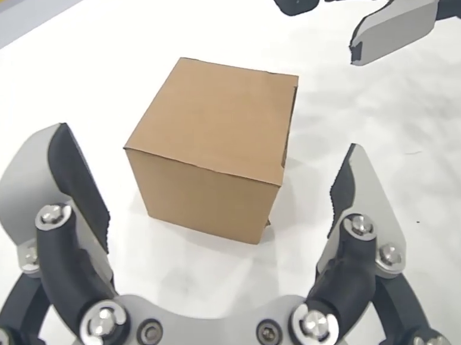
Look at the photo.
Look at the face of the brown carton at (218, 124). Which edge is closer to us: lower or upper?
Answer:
lower
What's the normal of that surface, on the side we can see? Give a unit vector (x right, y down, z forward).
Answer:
x=0.08, y=-0.52, z=-0.85
